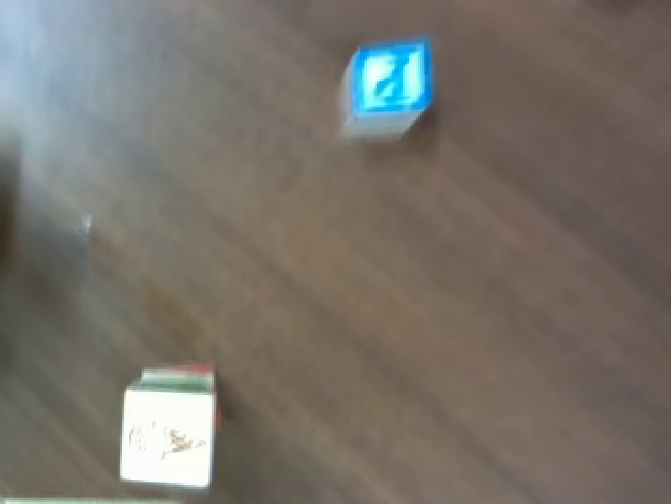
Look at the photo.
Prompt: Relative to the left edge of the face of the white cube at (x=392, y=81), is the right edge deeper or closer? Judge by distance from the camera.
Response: deeper

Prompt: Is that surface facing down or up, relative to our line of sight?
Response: up

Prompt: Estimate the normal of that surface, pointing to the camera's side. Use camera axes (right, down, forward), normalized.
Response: [0.15, -0.13, -0.98]

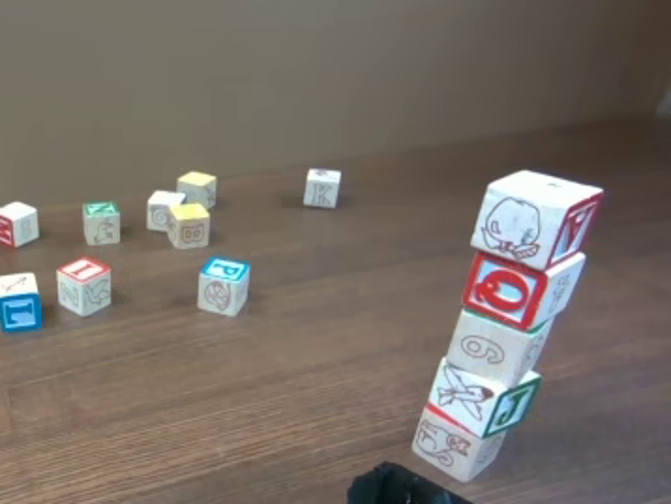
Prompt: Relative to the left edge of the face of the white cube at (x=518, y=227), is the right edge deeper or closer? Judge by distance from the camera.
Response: closer

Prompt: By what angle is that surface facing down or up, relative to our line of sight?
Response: 16° down

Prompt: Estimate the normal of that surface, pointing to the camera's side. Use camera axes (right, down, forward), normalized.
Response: [-0.52, 0.29, -0.81]

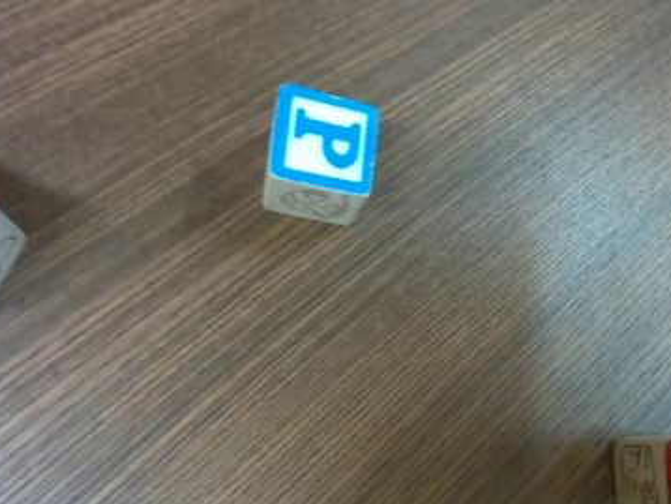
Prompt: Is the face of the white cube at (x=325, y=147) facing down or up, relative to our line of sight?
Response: up

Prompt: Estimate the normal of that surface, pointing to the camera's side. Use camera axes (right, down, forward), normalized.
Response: [0.17, -0.25, -0.95]

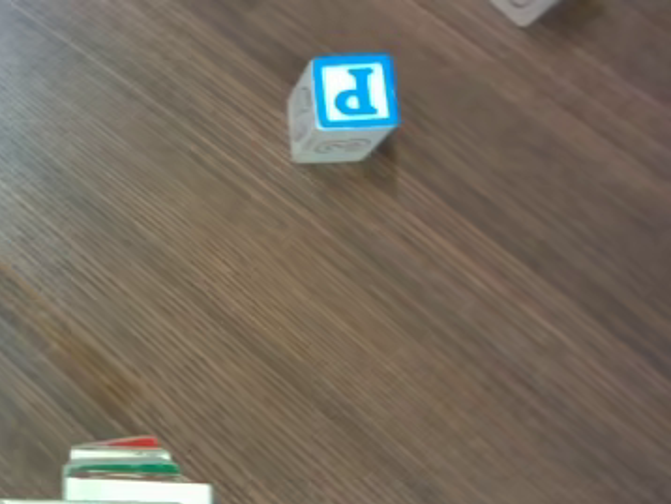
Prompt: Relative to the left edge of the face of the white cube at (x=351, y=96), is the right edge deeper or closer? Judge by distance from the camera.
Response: deeper

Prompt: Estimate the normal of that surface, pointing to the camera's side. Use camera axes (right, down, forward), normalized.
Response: [0.33, -0.27, -0.90]

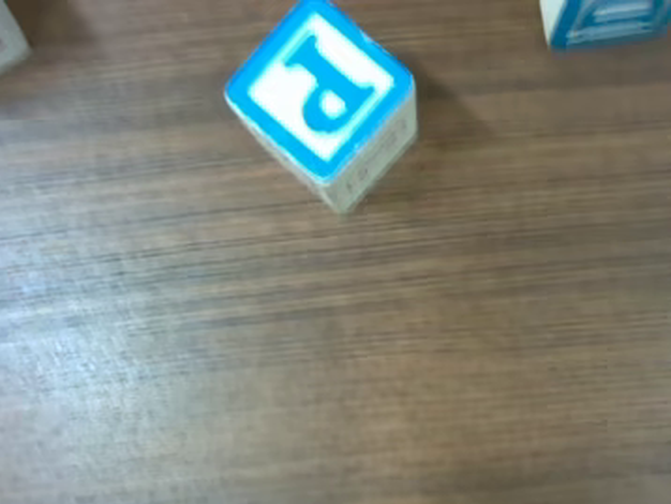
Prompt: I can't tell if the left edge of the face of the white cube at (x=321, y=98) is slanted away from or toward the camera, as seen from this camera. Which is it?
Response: away

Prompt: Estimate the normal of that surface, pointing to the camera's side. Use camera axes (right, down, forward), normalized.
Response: [-0.15, -0.14, -0.98]

